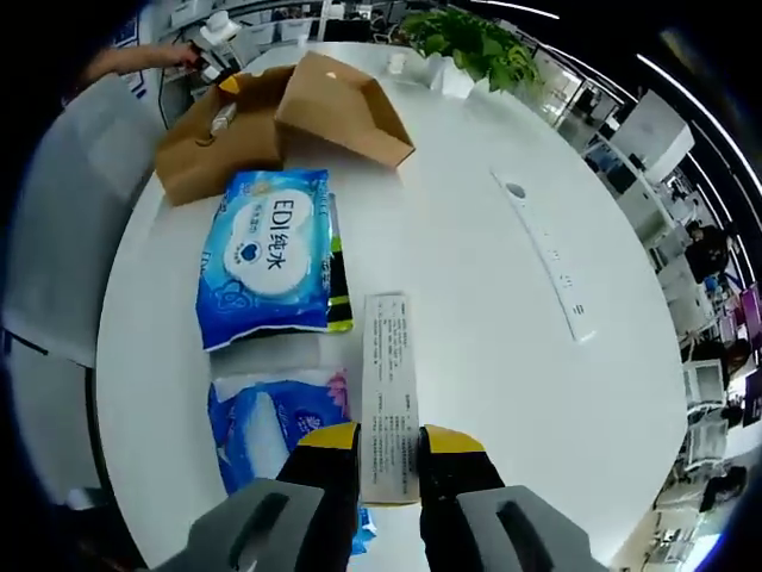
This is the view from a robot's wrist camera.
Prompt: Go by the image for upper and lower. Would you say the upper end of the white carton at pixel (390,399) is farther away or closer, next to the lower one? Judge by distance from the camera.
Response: farther away

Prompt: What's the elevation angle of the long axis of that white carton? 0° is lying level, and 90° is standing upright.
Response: 21°

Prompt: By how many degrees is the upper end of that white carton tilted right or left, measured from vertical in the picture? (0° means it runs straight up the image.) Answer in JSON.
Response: {"direction": "none", "degrees": 0}

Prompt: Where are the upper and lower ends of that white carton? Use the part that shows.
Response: (390,293) and (389,504)

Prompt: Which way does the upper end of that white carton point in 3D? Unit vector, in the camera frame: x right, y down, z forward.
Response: [0.03, -0.66, 0.75]

